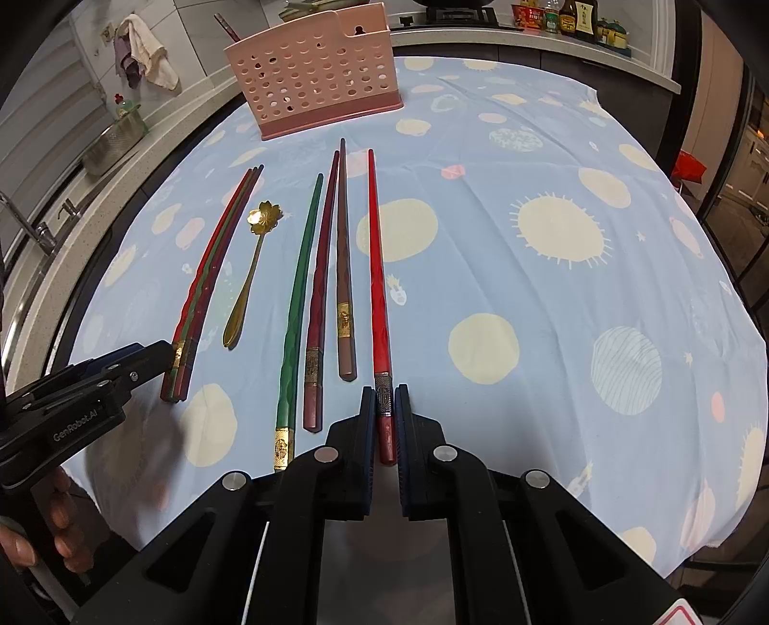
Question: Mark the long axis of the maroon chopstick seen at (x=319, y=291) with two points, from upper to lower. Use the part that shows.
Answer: (x=337, y=151) and (x=312, y=433)

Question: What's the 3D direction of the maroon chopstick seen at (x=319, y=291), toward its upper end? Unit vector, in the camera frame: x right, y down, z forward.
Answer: x=-0.05, y=-0.84, z=0.53

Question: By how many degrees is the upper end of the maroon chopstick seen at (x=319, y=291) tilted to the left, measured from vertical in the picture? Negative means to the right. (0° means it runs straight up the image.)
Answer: -5

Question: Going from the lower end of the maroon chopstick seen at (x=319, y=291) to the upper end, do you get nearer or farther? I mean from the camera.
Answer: Farther

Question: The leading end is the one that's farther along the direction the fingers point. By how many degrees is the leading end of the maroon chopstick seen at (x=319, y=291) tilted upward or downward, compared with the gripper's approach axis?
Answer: 45 degrees up

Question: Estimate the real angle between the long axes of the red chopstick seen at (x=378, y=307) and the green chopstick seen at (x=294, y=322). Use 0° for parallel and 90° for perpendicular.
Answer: 1 degree

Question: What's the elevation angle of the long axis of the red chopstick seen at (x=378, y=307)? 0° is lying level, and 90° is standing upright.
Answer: 1 degree

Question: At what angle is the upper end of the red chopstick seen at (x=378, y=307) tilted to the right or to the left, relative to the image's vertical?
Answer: 3 degrees left

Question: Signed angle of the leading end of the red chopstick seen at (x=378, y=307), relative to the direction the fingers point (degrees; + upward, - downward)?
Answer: 45

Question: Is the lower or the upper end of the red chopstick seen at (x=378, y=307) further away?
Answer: Upper

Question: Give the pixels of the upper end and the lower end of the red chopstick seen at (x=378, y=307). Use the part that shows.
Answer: (x=370, y=149) and (x=388, y=466)

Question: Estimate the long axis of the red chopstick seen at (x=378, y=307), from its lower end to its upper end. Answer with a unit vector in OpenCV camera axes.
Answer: x=-0.06, y=-0.84, z=0.53

